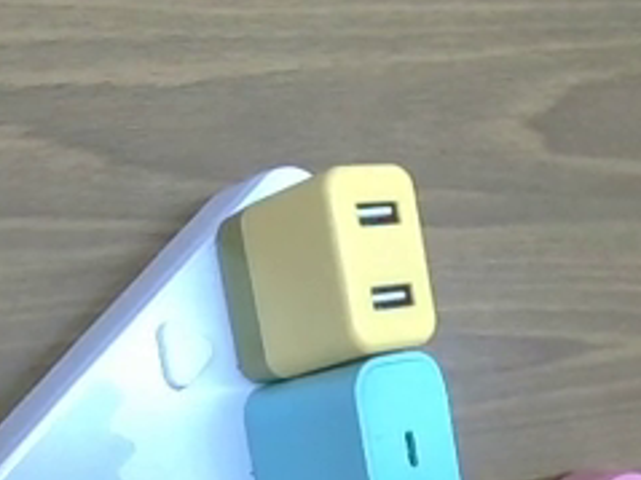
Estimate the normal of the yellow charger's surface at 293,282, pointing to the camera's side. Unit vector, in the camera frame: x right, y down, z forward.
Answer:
(-0.75, 0.06, -0.66)
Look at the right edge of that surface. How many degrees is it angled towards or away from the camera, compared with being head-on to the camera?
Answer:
50° towards.
